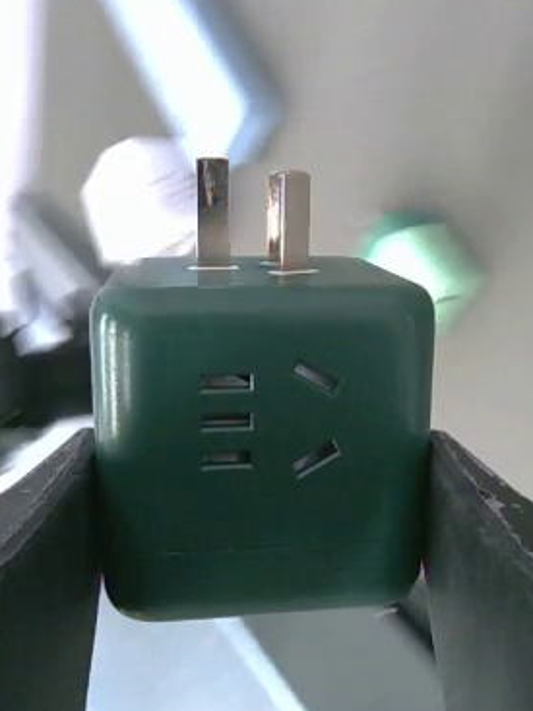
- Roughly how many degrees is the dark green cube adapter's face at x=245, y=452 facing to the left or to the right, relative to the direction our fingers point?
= right by 6°
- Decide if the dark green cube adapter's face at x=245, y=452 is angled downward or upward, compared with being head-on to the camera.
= down
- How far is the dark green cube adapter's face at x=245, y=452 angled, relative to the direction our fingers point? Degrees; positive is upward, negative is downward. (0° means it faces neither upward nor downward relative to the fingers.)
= 39
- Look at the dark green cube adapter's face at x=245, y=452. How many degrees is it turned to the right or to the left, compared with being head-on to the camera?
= right by 2°
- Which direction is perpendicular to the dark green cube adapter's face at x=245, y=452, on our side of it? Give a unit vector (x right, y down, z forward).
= [0.06, 0.20, -0.98]
